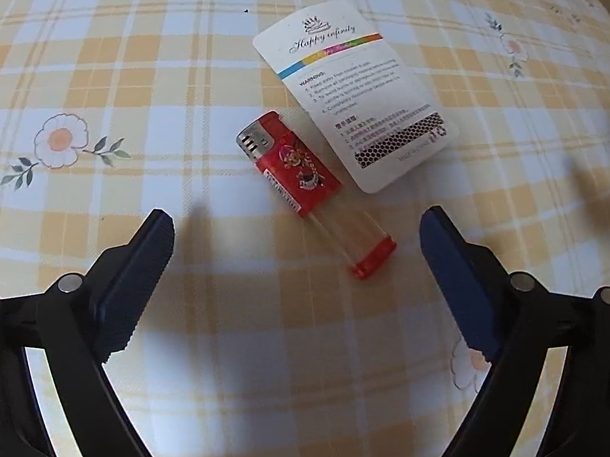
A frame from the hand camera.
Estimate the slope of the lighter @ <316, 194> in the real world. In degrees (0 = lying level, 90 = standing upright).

5 deg

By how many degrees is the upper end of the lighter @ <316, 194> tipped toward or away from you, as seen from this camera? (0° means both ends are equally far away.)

0 deg

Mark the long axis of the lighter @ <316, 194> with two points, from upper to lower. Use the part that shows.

<250, 123> and <384, 264>

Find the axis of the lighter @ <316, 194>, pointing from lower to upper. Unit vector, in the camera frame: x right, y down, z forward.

(-0.68, -0.73, -0.04)

